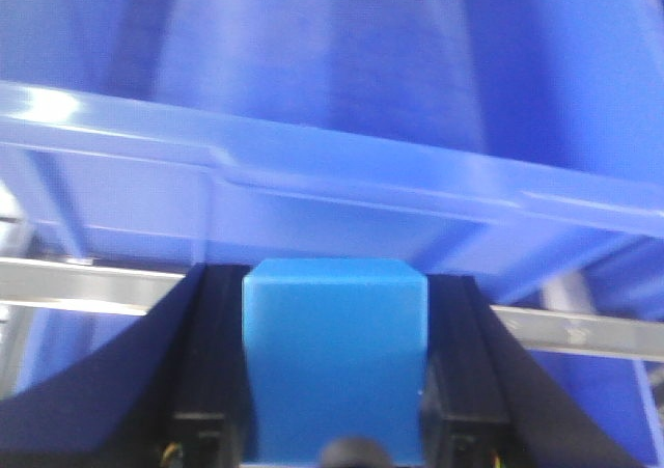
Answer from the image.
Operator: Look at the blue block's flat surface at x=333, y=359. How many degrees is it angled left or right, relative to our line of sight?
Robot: 4° right
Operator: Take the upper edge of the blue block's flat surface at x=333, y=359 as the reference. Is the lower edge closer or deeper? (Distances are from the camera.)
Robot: Deeper
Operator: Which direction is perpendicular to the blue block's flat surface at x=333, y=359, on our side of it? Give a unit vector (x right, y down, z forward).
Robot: [0.07, 0.10, -0.99]
